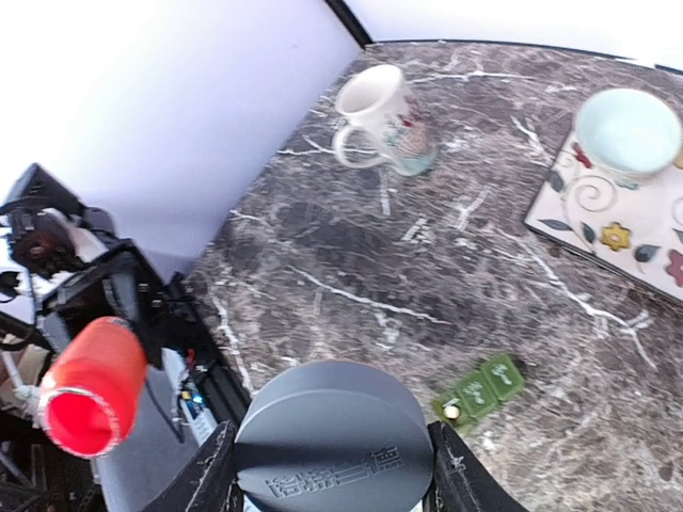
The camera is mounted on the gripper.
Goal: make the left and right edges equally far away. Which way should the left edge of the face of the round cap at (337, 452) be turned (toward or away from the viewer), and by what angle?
Turn it toward the viewer by 1 deg.
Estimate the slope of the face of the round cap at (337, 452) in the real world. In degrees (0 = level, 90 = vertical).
49 deg.
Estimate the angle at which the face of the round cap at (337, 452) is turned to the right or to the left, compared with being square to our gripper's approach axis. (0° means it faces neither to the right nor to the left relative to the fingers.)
To the left by 2 deg.
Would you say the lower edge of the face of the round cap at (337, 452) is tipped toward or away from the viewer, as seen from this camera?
Away from the viewer.
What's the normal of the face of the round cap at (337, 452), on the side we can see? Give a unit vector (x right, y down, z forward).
[-0.01, 0.12, -0.99]
